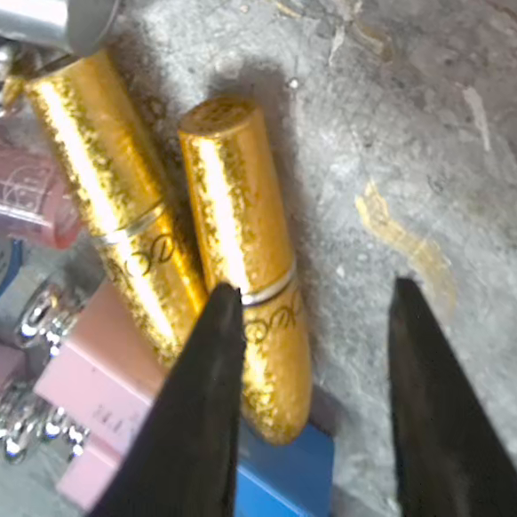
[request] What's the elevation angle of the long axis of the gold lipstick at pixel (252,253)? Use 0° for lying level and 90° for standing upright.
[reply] 1 degree
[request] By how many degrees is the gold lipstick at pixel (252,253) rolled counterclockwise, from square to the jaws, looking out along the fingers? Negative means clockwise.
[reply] 13
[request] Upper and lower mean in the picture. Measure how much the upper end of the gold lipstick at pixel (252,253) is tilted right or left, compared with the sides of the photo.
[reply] left by 15 degrees
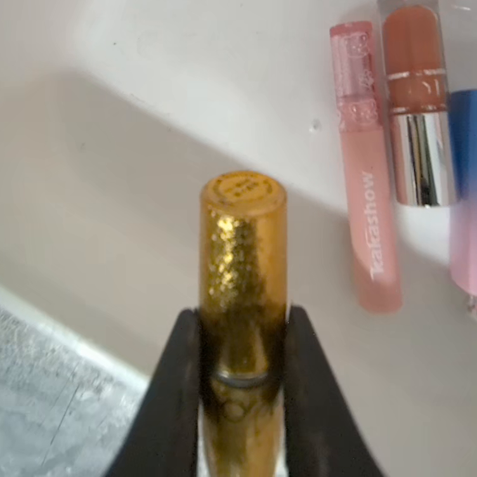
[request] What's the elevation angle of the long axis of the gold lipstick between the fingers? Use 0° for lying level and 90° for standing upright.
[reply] 10 degrees
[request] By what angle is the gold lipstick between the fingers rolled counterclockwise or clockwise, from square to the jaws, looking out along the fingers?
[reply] 0 degrees
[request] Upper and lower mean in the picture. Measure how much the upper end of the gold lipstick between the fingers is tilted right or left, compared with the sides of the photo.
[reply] 0 degrees
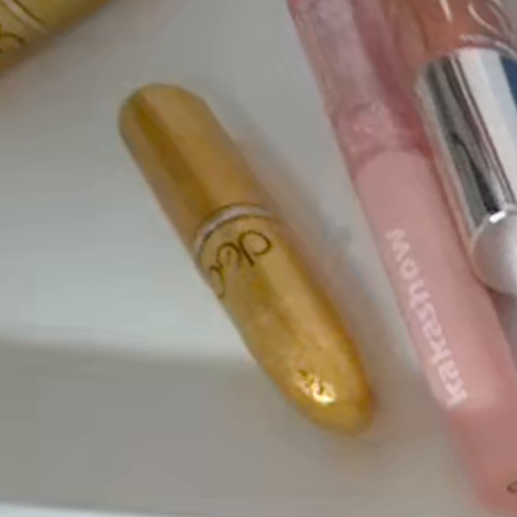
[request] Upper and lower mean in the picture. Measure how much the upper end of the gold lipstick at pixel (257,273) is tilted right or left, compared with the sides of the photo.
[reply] left by 31 degrees
